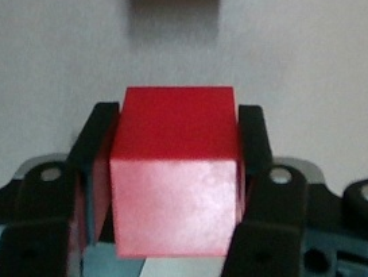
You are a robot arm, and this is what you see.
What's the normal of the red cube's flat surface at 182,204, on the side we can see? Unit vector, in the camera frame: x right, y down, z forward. [-0.07, 0.50, -0.86]
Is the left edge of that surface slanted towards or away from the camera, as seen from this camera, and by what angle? away by 5°
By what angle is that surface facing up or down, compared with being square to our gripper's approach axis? down by 6°
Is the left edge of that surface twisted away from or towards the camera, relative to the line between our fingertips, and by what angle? away by 1°
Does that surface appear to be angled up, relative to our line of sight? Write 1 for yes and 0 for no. 0
